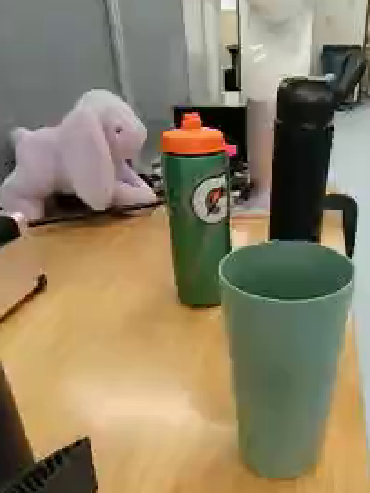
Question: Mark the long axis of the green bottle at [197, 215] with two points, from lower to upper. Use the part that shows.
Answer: [201, 305] and [192, 113]

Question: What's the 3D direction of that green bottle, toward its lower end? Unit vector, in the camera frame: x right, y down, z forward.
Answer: (0.04, 0.92, 0.39)

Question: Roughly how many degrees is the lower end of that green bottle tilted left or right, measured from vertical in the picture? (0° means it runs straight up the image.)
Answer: Right by 3 degrees

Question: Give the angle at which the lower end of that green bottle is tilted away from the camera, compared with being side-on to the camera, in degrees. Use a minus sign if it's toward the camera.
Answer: 20

